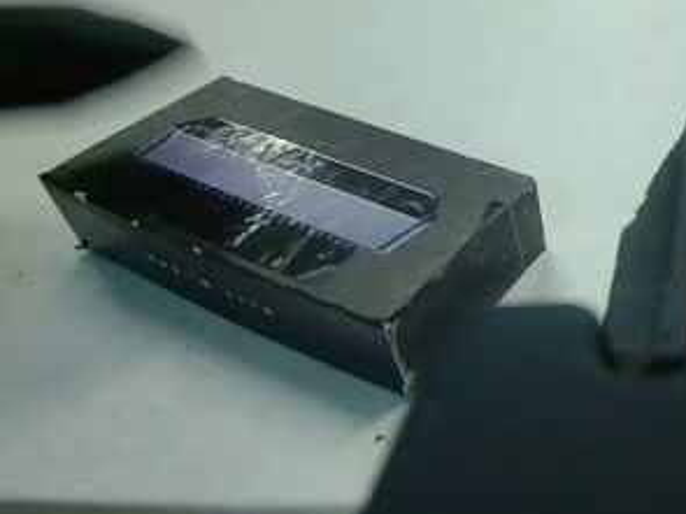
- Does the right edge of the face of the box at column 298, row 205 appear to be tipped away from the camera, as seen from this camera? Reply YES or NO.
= NO
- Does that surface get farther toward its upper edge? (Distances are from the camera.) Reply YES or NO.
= YES
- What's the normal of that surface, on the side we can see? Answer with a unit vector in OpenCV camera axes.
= x=-0.29, y=-0.67, z=-0.69
